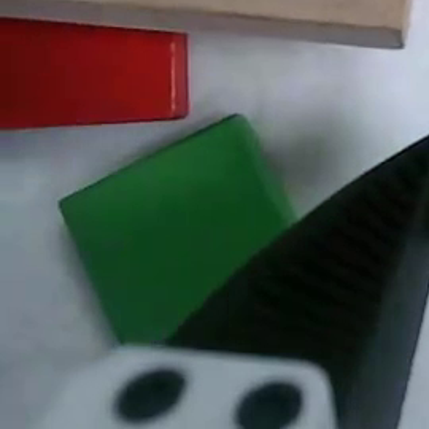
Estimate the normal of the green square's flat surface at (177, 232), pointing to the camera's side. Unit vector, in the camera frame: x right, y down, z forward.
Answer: (-0.29, 0.06, -0.96)
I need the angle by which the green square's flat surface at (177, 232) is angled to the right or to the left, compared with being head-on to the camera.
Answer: 19 degrees left
